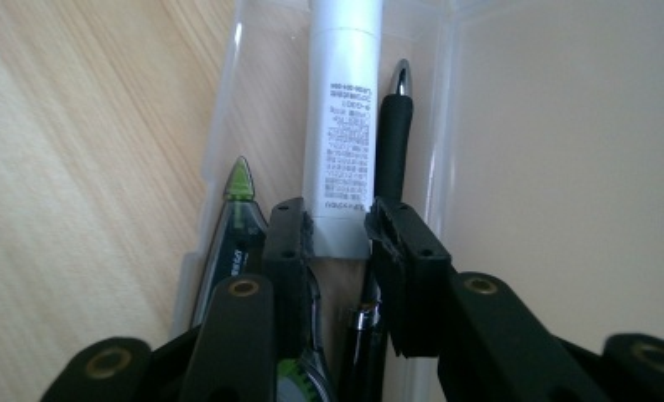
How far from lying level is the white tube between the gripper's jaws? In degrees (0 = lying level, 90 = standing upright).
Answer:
10°
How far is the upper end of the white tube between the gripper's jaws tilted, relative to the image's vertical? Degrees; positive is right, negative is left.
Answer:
3
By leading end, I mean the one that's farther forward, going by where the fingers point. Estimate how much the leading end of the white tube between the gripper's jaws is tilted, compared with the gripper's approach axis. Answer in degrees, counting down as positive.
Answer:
-74
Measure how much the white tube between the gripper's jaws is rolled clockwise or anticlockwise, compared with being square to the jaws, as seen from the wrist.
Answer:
clockwise by 2°
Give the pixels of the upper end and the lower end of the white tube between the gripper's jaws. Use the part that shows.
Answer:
x=346, y=0 and x=334, y=257
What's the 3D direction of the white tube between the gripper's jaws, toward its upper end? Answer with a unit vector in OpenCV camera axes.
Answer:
[0.05, -1.00, -0.03]
